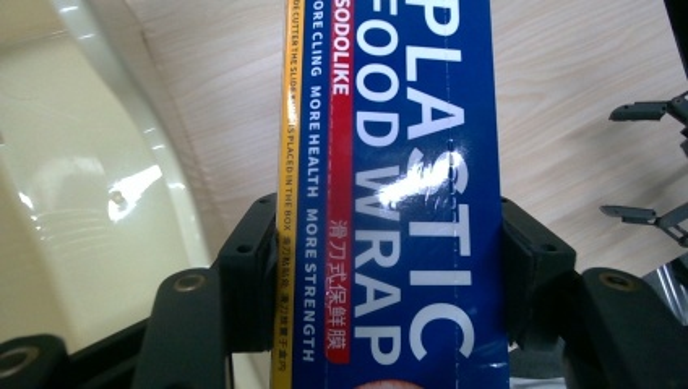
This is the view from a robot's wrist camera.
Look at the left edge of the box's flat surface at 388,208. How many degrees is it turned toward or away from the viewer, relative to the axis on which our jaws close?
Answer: 3° toward
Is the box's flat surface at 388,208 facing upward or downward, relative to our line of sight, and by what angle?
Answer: 8° up
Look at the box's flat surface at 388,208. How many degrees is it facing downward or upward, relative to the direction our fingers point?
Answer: 28° up
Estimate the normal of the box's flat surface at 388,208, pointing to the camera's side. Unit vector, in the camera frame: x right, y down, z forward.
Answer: (0.06, -0.18, -0.98)
